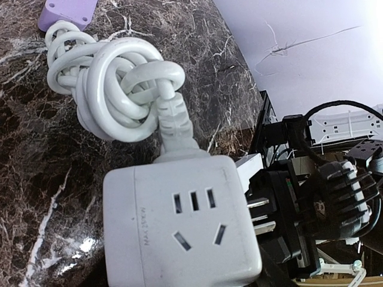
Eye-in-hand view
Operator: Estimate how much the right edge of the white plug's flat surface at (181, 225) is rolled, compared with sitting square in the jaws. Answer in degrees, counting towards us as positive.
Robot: -3
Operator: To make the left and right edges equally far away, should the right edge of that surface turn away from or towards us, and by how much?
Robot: 0°
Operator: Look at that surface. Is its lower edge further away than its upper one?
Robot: no
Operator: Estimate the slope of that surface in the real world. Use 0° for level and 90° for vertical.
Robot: 51°
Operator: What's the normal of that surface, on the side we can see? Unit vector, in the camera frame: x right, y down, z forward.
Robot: x=0.04, y=-0.58, z=-0.82
